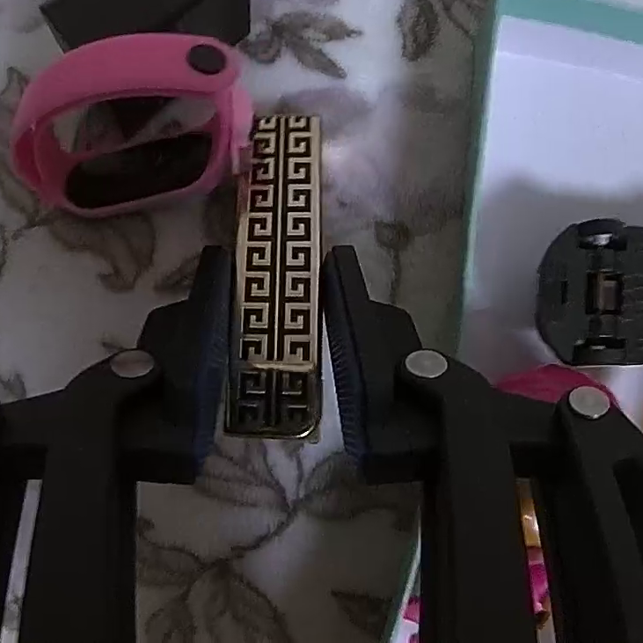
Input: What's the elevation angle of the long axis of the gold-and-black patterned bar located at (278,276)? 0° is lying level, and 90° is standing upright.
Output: 3°
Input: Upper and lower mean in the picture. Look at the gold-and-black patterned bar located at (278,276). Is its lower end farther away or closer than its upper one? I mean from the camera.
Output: closer
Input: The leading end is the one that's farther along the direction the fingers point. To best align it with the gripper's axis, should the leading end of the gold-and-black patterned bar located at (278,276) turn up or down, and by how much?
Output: turn it 47° down
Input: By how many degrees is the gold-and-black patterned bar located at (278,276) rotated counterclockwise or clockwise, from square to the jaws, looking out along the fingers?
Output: 4° clockwise
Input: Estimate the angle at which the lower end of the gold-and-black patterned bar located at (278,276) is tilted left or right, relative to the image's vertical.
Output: 3° left
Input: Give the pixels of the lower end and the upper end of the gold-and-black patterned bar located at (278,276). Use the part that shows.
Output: (270,437) and (284,114)
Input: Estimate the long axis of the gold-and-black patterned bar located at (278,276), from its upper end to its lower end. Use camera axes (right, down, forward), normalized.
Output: x=-0.02, y=0.99, z=-0.11
